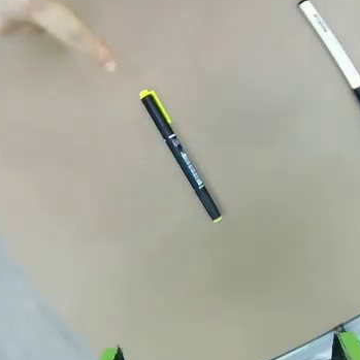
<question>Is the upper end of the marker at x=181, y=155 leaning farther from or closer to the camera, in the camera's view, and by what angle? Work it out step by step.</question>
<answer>Ends: upper x=144, y=90; lower x=217, y=221
Axis, lower to upper (right, down, forward): x=-0.49, y=-0.87, z=-0.06
Result: 0 degrees</answer>
